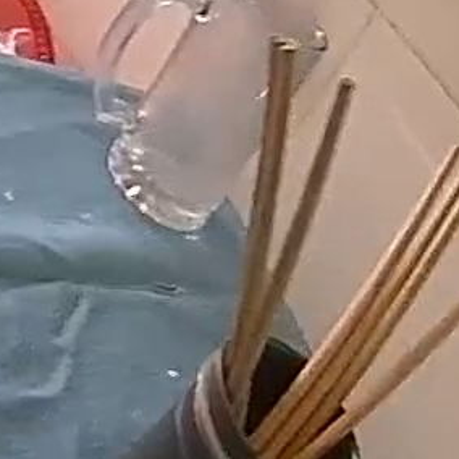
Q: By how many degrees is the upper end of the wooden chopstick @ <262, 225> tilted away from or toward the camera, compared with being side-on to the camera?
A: 26 degrees toward the camera
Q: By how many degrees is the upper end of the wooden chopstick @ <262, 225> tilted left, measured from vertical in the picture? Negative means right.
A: -8
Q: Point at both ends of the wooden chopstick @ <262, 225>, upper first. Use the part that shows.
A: <280, 41> and <229, 407>
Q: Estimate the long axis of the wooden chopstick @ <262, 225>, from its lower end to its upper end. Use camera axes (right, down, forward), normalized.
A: (0.13, -0.89, -0.43)
